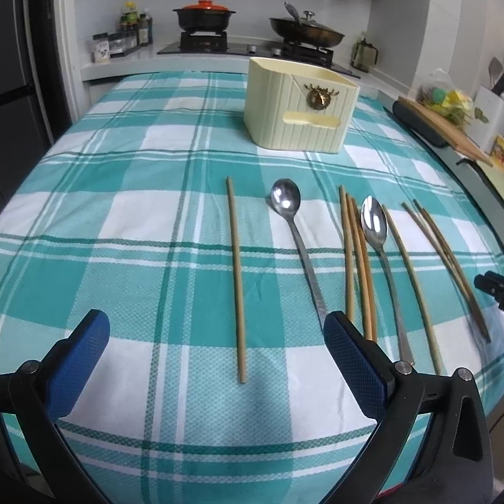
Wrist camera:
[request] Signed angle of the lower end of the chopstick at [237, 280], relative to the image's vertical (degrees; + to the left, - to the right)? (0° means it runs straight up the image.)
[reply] -4
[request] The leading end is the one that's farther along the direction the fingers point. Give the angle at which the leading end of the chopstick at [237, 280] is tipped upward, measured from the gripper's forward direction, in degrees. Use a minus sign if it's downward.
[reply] 33
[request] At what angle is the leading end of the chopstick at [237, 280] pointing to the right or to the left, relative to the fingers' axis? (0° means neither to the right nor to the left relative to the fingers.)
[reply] 0 degrees
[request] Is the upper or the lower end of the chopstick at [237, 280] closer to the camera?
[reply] the lower end
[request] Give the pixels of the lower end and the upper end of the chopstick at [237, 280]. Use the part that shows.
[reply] [243, 383] and [229, 176]
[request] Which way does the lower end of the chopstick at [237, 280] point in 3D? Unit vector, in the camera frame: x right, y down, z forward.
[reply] [0.10, 0.78, -0.62]
